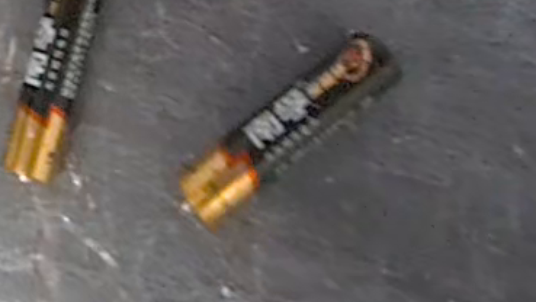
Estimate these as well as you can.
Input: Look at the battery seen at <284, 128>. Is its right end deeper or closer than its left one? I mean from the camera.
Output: deeper
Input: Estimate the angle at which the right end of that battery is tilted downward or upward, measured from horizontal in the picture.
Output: upward by 39°
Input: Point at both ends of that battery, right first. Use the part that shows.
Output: <384, 45> and <187, 207>
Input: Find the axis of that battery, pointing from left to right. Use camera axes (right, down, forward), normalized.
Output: [0.77, -0.62, 0.11]
